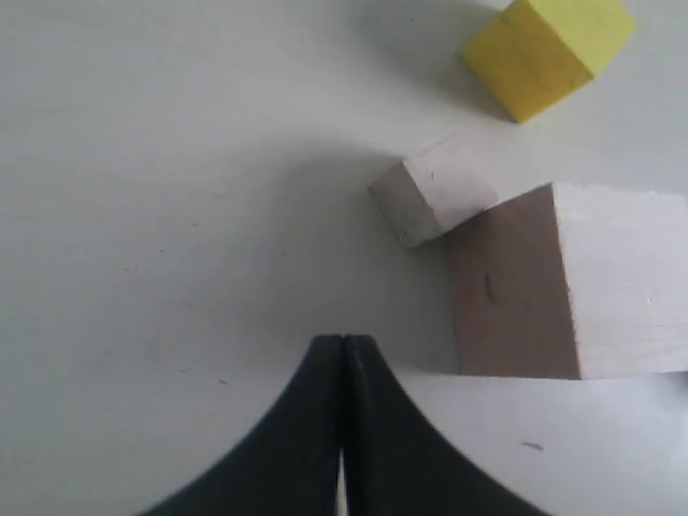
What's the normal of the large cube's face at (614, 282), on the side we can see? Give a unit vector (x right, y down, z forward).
x=0.37, y=-0.24, z=-0.90
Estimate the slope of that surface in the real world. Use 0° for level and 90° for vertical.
3°
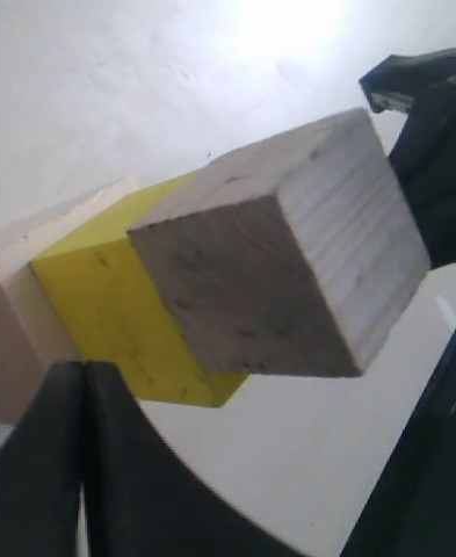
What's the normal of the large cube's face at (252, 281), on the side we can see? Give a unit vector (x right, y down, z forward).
x=-0.54, y=0.49, z=-0.68
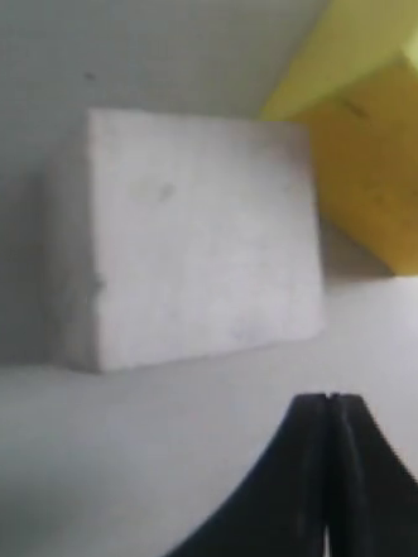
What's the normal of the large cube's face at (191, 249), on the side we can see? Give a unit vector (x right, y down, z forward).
x=0.39, y=-0.07, z=-0.92
